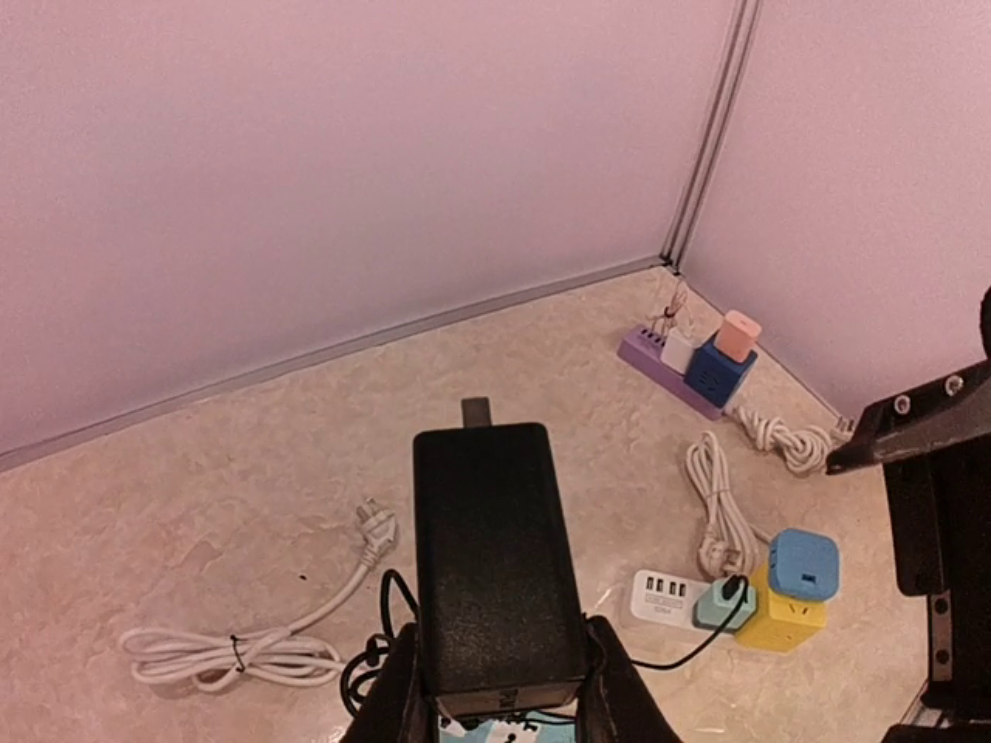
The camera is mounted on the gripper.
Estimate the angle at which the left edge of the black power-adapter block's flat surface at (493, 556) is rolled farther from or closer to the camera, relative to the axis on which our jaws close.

0°

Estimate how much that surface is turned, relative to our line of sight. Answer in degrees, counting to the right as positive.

-2

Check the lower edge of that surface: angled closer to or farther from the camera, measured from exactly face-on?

closer to the camera

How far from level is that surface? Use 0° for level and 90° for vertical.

10°

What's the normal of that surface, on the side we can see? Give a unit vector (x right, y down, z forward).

(-0.02, -0.64, -0.77)

